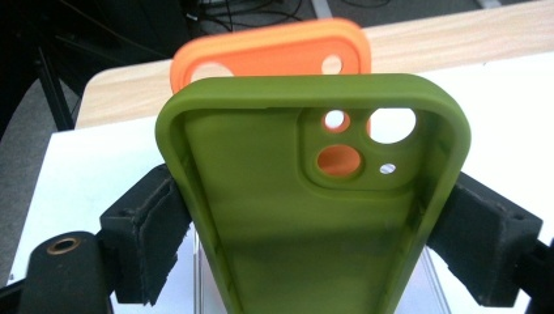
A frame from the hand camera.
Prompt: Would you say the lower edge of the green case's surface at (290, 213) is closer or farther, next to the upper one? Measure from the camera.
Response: Farther.

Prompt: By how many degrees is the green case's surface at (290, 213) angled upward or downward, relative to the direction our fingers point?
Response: Down by 12 degrees.

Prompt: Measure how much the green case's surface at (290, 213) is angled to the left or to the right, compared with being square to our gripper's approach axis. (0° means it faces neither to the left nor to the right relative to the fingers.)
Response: Left by 2 degrees.

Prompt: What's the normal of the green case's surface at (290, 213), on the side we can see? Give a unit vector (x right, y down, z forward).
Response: x=-0.04, y=0.51, z=-0.86

